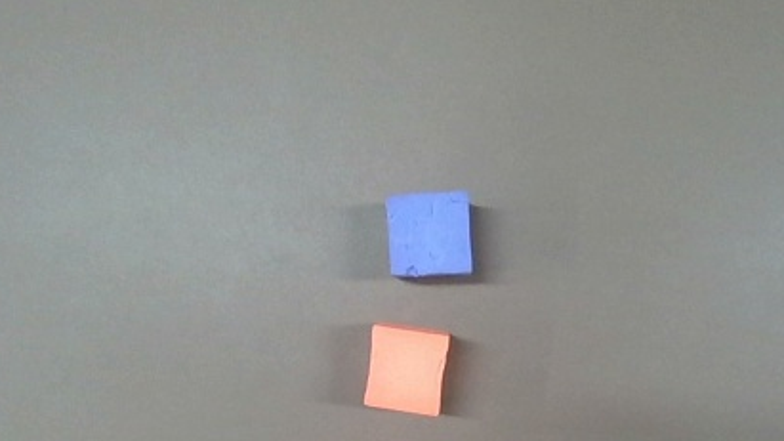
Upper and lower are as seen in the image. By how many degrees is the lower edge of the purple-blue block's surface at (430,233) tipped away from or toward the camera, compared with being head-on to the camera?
toward by 6°
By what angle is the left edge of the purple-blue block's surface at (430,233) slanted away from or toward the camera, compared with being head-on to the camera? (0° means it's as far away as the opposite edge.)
0°
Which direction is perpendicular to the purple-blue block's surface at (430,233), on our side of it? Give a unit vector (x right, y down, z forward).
(-0.05, -0.11, -0.99)
